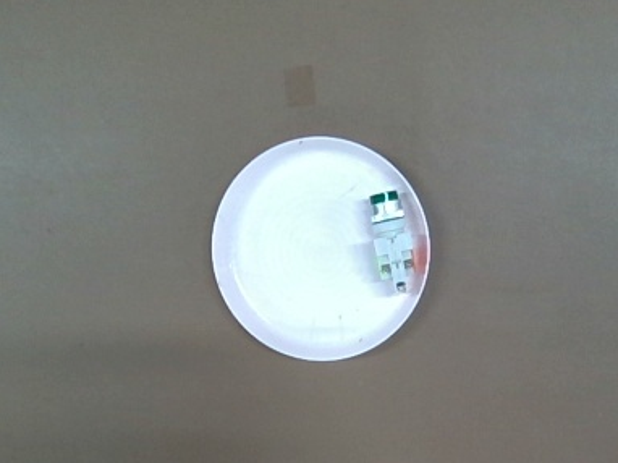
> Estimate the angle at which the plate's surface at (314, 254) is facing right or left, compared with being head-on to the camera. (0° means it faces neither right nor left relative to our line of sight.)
6° left.
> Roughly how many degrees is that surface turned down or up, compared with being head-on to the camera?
3° down.
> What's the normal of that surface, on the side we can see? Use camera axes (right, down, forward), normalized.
[-0.11, 0.02, -0.99]
